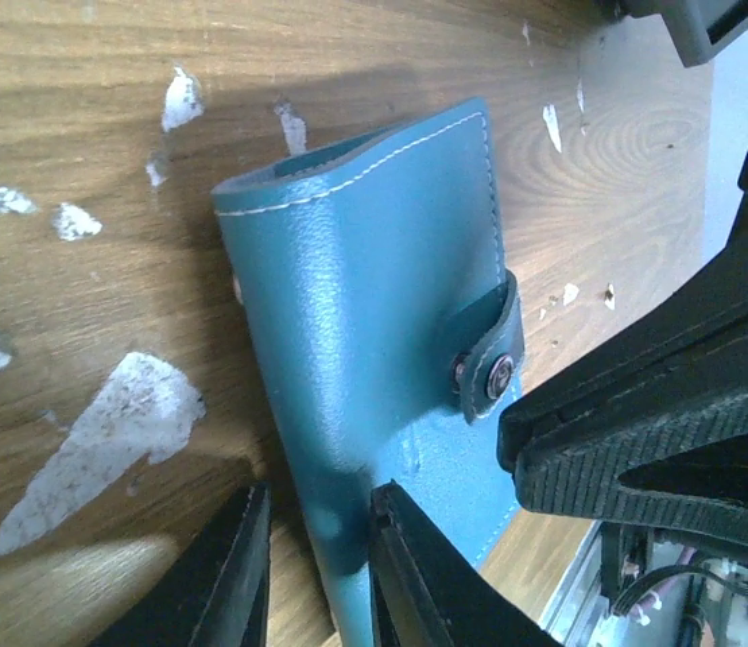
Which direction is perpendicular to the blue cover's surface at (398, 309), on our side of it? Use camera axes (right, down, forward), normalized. [0.83, 0.11, -0.55]
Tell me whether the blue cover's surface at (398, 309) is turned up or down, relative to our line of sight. Down.
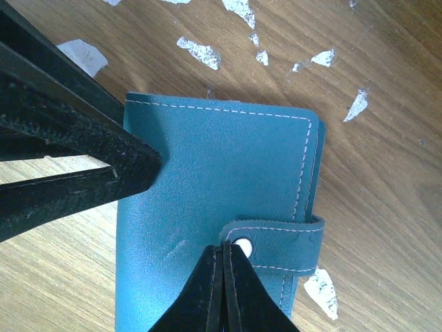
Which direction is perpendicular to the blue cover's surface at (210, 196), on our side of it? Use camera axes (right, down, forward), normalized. [0.01, 0.18, -0.98]
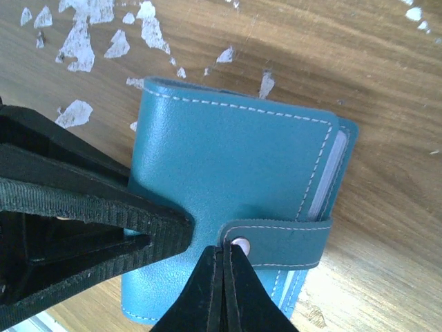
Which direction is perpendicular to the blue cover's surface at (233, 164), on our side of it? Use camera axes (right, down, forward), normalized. [-0.01, 0.35, -0.94]
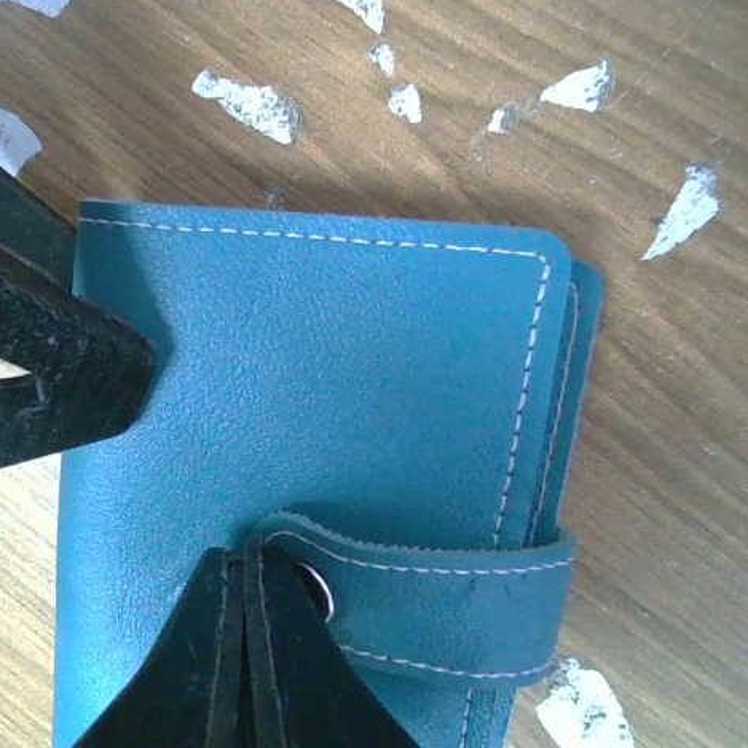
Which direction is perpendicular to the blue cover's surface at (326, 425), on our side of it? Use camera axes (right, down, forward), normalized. [0.00, 0.18, -0.98]
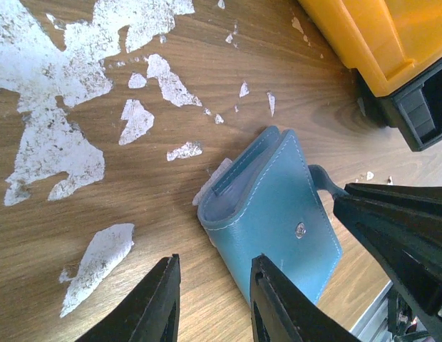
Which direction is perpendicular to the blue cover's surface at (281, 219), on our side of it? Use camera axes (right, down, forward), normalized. [0.70, 0.07, -0.71]
